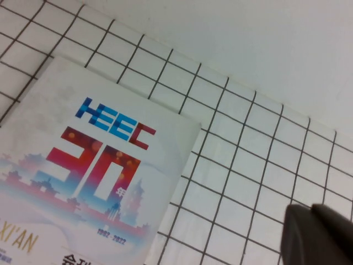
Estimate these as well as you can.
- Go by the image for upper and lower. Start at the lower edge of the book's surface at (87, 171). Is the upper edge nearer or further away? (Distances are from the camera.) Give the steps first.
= Normal (right, down, forward): x=0.28, y=-0.41, z=-0.87
Result: further away
